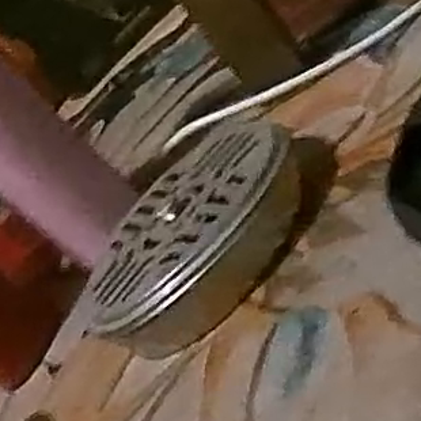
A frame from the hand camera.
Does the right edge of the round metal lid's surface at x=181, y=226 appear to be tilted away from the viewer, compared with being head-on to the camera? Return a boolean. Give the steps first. Normal (right, down, forward): [-0.65, -0.66, -0.38]
Result: false
